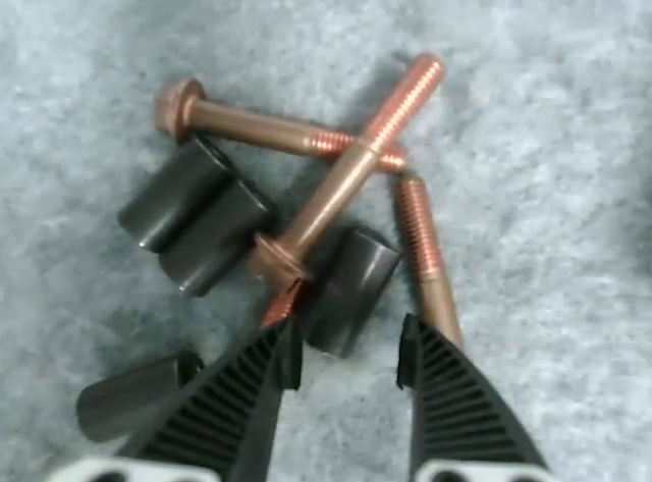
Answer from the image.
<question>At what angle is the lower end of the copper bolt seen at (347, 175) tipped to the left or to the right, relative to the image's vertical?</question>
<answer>37° left</answer>
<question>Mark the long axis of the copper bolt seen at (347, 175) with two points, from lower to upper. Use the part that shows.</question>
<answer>(265, 282) and (437, 58)</answer>
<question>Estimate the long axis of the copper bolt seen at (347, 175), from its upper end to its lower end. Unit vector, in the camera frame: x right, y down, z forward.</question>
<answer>x=-0.61, y=0.79, z=0.03</answer>
